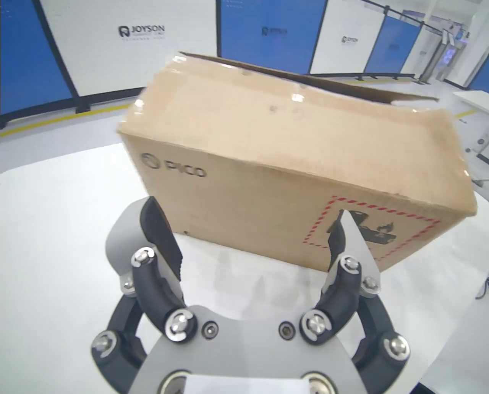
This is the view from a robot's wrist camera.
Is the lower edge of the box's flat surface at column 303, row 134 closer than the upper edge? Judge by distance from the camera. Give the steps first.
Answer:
Normal (right, down, forward): (0.04, -0.46, -0.89)
Result: yes
